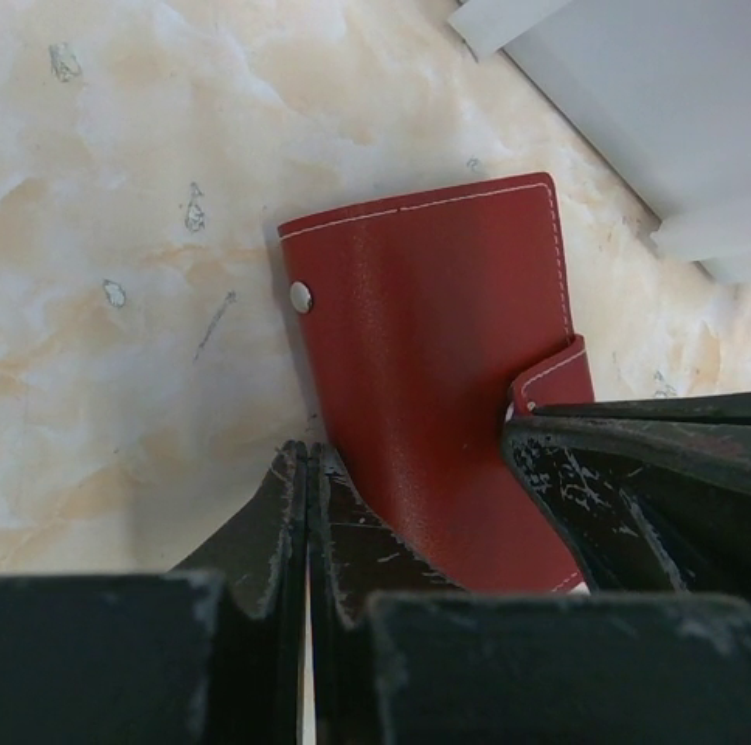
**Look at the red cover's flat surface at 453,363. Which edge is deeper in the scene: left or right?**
right

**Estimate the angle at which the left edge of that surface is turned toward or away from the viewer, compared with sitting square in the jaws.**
25 degrees toward

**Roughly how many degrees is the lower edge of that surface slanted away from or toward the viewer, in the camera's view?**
0 degrees

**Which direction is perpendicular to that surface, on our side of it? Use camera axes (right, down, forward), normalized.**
[0.51, 0.01, -0.86]

